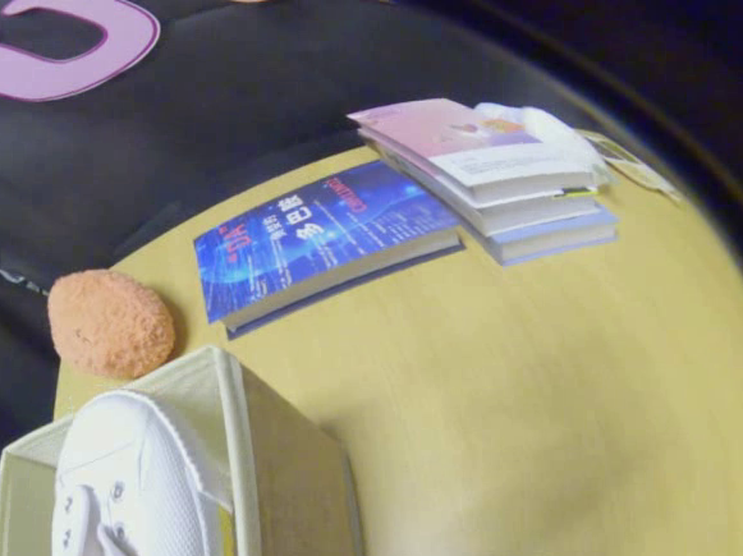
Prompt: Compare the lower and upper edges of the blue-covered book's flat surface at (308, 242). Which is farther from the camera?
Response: the upper edge

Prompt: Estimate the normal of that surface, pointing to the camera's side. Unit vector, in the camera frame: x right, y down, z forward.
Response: x=-0.26, y=-0.64, z=-0.72

